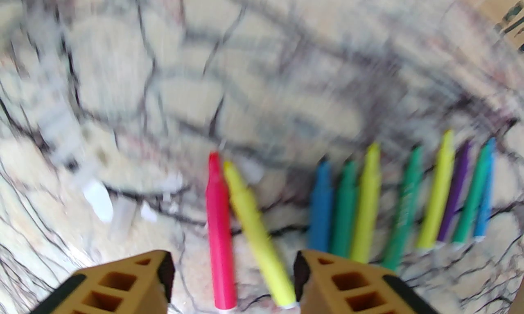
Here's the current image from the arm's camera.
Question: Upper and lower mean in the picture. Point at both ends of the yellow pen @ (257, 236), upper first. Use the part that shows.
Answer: (226, 161) and (289, 308)

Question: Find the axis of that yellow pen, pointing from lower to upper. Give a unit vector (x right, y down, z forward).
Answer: (-0.39, -0.91, 0.12)

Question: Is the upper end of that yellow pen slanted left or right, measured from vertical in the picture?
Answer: left

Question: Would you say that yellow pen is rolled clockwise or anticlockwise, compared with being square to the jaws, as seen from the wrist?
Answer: anticlockwise

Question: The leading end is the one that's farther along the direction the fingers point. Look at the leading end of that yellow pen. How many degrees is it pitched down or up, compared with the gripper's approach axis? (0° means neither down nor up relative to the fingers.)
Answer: 43 degrees up

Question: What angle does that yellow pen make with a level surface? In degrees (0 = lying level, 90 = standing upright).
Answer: 1 degree

